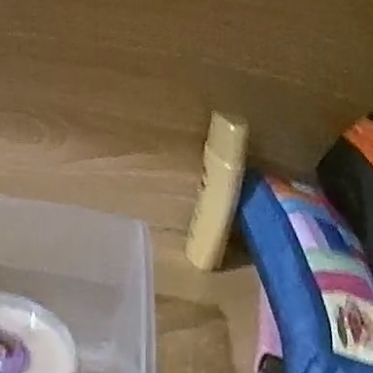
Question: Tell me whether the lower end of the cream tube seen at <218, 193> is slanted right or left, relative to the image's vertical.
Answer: Left

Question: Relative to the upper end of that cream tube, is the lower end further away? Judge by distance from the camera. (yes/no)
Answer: Yes

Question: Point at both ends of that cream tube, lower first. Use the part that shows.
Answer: <200, 271> and <231, 114>

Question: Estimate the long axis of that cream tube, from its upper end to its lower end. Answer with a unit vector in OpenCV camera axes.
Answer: (-0.20, 0.90, 0.39)

